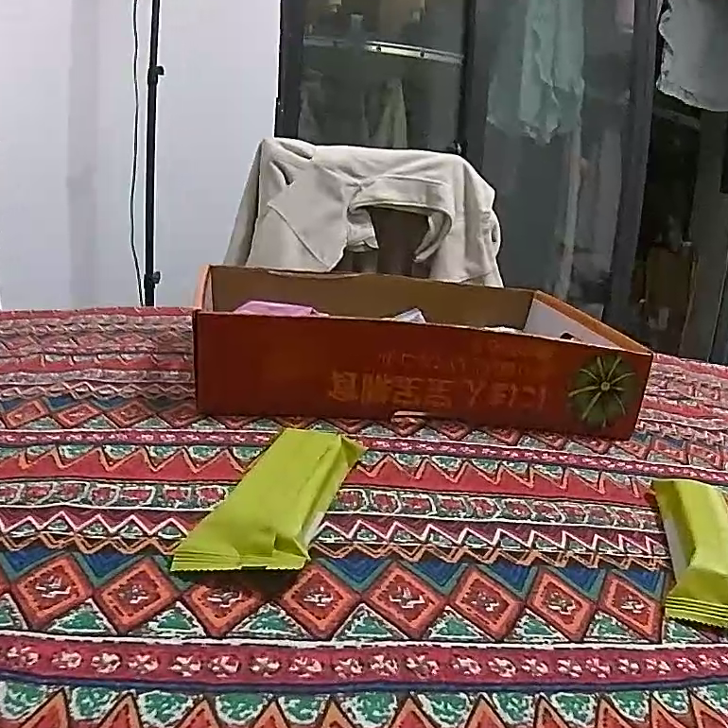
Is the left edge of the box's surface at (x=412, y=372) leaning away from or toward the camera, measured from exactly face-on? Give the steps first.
Normal (right, down, forward): [0.17, 0.33, -0.93]
Result: toward
